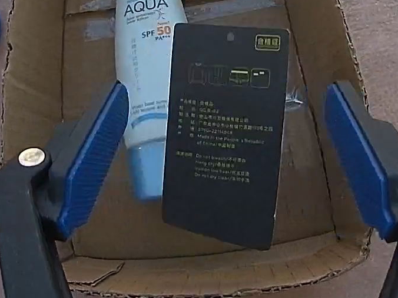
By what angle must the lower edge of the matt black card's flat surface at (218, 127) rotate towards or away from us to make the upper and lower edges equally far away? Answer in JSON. {"turn": "towards", "degrees": 12}
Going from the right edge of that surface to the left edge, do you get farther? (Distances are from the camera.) Yep
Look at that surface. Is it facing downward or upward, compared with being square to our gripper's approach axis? Up
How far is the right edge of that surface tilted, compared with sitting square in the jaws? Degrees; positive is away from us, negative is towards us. -14
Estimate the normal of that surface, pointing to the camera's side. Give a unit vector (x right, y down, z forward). (-0.31, 0.25, -0.92)
